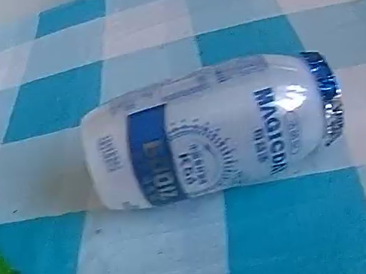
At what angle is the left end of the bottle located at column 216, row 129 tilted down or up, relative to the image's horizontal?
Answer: 20° down.
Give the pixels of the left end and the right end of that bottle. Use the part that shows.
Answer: column 90, row 174 and column 337, row 83
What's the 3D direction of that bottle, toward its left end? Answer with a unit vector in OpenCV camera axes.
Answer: [-0.94, 0.34, -0.03]
